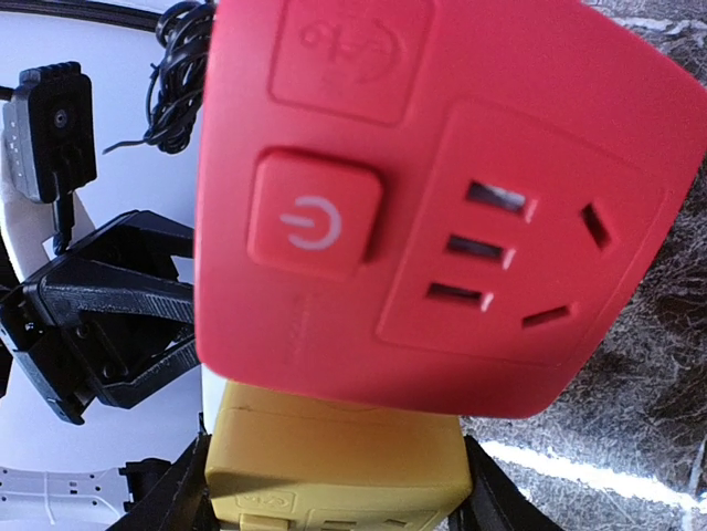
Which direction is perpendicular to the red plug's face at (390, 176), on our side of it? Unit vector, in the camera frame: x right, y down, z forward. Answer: (-0.04, 0.48, -0.88)
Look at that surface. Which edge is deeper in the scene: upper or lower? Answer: The lower edge
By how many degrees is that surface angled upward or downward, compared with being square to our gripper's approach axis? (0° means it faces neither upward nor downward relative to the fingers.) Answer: Downward by 3 degrees
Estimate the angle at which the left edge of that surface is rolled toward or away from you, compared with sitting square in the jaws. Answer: Away from me by 4 degrees
